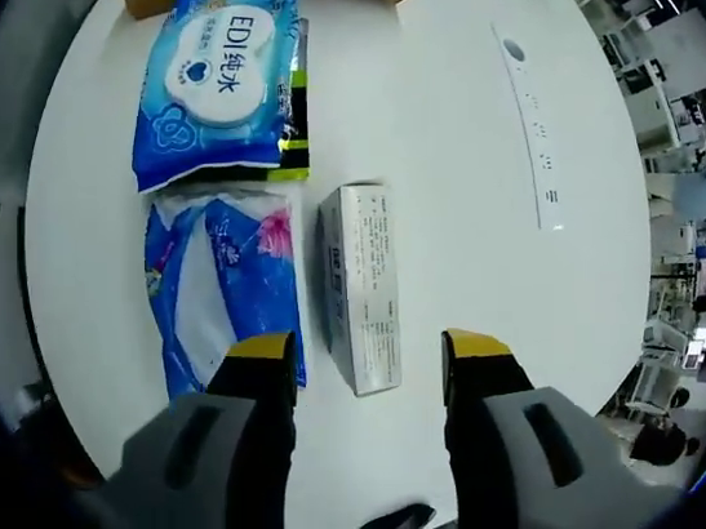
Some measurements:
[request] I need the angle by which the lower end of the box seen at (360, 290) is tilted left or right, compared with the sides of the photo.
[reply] 3 degrees right
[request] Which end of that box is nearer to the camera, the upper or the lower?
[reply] upper
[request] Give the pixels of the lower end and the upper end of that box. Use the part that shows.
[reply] (367, 395) and (356, 184)
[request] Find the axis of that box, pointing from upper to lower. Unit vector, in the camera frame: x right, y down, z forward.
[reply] [0.05, 1.00, 0.08]
